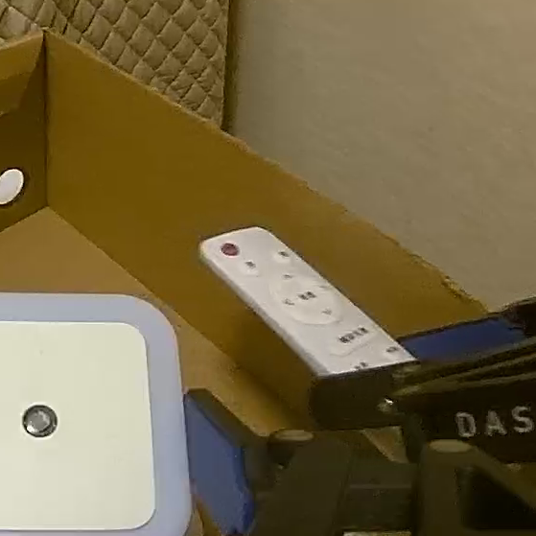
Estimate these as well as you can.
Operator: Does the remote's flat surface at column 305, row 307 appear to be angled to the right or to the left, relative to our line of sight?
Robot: To the right
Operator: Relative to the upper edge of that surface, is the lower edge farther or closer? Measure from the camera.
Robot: Closer
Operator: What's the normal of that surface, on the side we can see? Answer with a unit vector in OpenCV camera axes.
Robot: (0.21, -0.76, -0.61)
